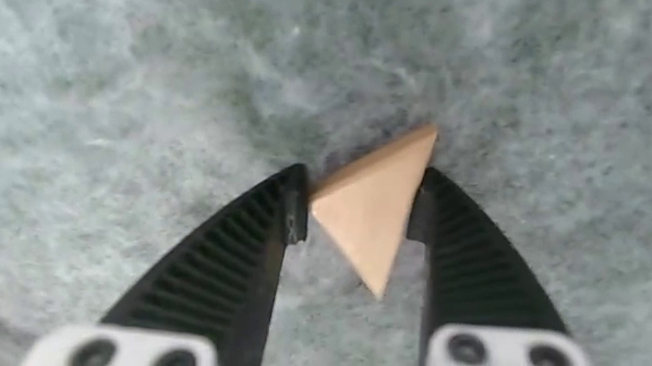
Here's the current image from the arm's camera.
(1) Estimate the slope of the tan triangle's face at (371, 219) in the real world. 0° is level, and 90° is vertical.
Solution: 6°
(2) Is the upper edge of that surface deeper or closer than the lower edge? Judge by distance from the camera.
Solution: closer
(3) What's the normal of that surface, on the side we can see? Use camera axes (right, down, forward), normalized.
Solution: [-0.02, 0.47, -0.88]
